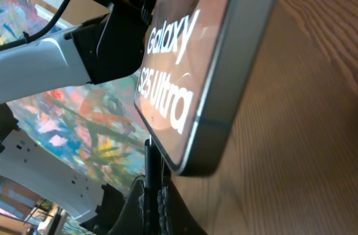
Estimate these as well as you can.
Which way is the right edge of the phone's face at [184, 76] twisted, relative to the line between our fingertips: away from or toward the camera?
toward

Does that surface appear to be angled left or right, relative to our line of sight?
left

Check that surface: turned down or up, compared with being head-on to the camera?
up

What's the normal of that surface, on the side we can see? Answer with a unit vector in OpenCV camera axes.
[-0.91, -0.18, -0.38]

